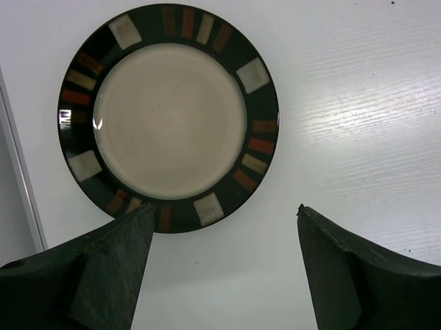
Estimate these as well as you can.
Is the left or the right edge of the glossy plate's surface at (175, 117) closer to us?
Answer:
right
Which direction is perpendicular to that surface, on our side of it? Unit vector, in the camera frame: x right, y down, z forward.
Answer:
(-0.15, 0.05, -0.99)
